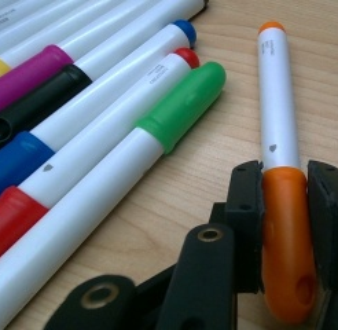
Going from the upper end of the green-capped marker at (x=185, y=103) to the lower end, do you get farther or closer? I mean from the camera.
closer
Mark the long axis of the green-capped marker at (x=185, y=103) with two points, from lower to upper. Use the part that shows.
(x=151, y=141) and (x=220, y=65)
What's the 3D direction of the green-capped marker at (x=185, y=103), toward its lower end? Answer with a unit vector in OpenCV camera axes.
x=-0.60, y=0.75, z=-0.29
